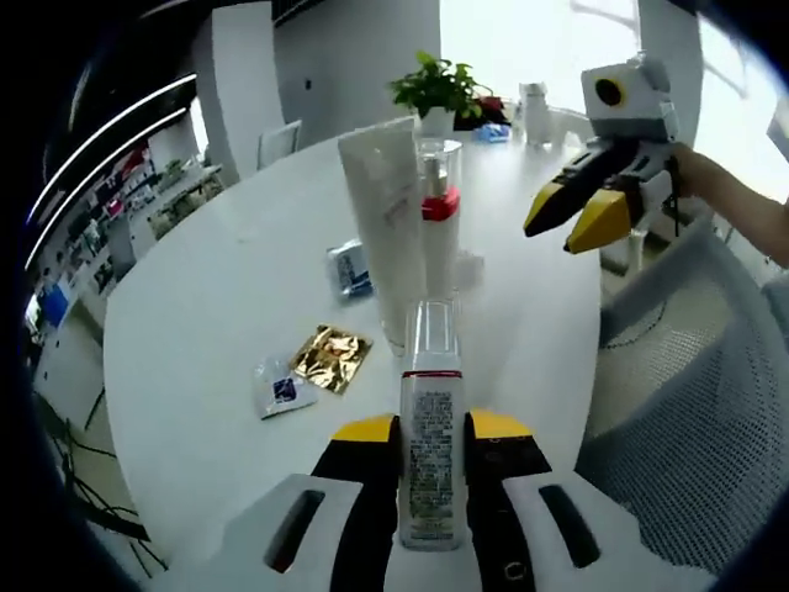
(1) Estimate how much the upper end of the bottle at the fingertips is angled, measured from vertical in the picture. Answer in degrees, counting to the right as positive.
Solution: 0
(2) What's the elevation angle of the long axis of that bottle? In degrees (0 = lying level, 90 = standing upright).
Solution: 10°
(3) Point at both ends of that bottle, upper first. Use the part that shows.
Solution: x=430, y=300 and x=432, y=551
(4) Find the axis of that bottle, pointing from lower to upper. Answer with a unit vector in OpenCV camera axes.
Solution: (0.06, -0.83, 0.56)
